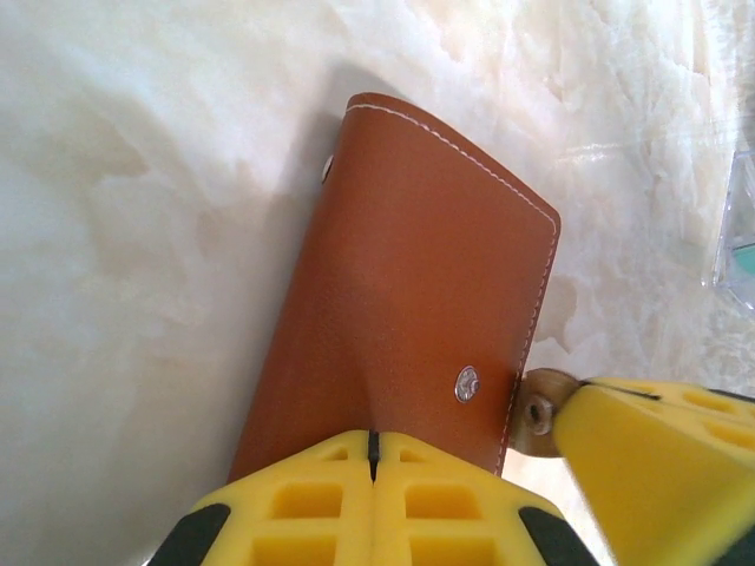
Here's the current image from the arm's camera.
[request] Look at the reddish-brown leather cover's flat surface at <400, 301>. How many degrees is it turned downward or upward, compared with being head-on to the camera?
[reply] downward by 8°
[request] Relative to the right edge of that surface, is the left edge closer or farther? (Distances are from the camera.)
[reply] closer
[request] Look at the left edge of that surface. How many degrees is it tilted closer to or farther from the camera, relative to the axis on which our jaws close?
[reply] closer to the camera by 35°
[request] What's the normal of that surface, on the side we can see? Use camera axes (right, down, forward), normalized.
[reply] (0.58, 0.08, -0.81)
